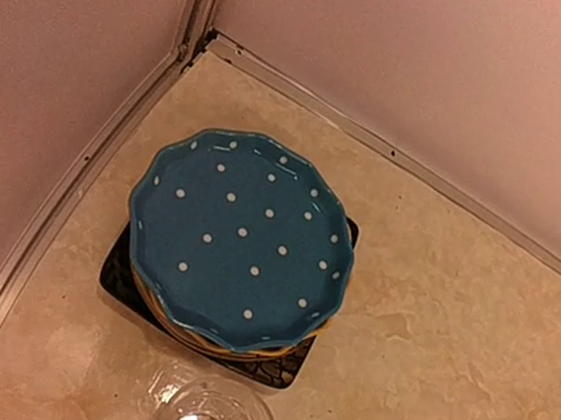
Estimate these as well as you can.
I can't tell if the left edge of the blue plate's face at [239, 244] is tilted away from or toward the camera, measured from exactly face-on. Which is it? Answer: toward the camera
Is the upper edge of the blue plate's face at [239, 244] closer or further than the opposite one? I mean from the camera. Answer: further
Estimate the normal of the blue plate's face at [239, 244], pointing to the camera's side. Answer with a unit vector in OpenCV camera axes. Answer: (0.39, -0.42, -0.82)
